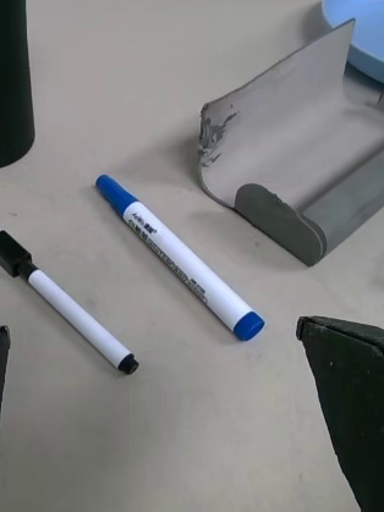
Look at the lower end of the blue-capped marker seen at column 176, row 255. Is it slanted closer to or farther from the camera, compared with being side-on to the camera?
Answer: closer
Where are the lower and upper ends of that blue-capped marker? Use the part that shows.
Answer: column 255, row 335 and column 99, row 177
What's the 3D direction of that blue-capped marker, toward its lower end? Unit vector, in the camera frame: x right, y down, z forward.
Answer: [0.65, 0.65, -0.40]
